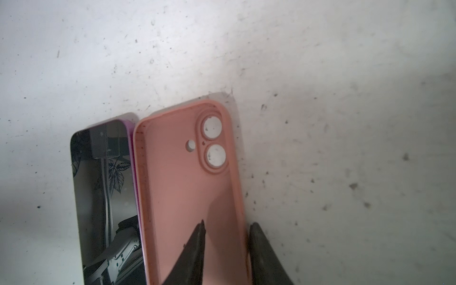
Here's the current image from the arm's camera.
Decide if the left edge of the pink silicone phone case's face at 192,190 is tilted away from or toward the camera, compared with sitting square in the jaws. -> Away from the camera.
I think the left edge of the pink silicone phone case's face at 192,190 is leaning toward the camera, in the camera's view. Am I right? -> Nope.
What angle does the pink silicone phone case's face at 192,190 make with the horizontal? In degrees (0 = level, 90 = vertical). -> 1°.
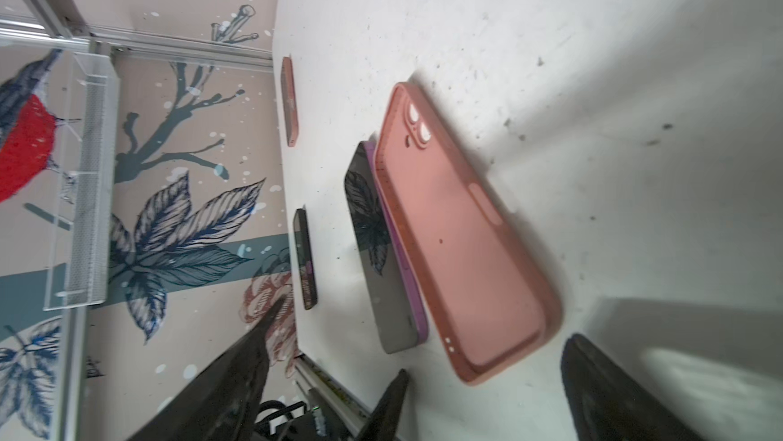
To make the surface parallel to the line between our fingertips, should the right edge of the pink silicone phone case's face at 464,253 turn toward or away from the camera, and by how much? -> Turn it 60° away from the camera.
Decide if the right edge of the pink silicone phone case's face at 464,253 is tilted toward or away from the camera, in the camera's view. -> Toward the camera.
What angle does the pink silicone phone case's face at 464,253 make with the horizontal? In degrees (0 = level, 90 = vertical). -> 1°.
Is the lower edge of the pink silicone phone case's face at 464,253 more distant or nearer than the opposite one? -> More distant.
